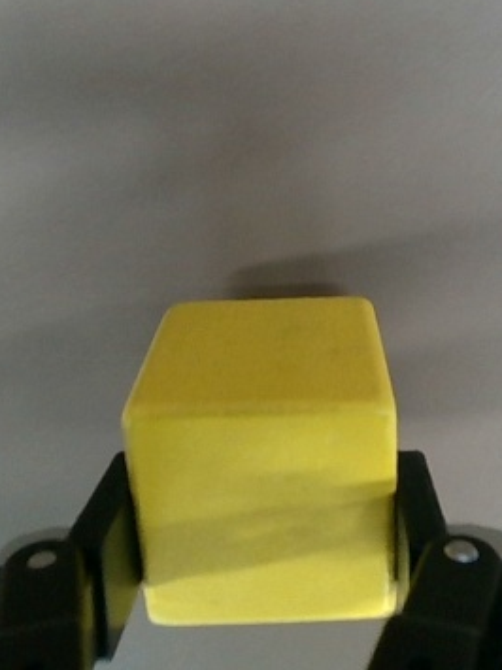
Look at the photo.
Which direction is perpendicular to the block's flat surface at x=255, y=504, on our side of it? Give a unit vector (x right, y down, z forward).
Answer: x=-0.07, y=0.40, z=-0.91
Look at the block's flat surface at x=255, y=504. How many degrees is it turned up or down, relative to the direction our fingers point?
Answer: down by 8 degrees
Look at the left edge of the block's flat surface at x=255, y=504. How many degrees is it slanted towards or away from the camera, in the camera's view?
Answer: away from the camera by 4 degrees
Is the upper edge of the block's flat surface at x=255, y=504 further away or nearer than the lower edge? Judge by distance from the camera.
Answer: nearer
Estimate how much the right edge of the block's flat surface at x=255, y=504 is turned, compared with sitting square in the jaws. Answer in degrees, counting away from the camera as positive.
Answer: 0
